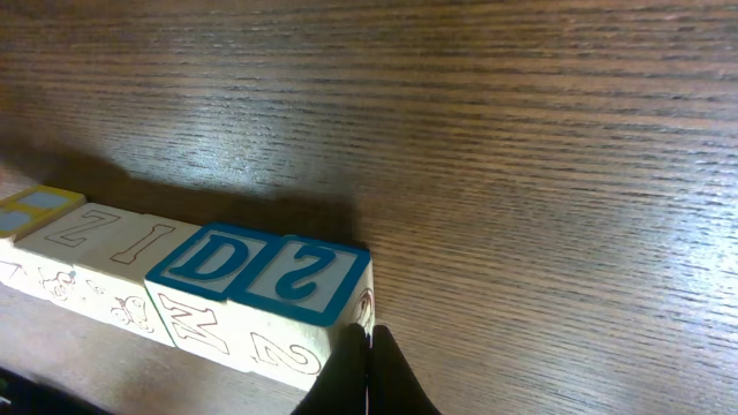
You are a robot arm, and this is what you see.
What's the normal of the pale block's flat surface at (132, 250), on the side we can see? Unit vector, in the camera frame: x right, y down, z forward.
[-0.06, -0.83, -0.56]
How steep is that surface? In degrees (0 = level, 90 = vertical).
88 deg.
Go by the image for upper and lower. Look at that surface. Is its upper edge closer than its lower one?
Nope.
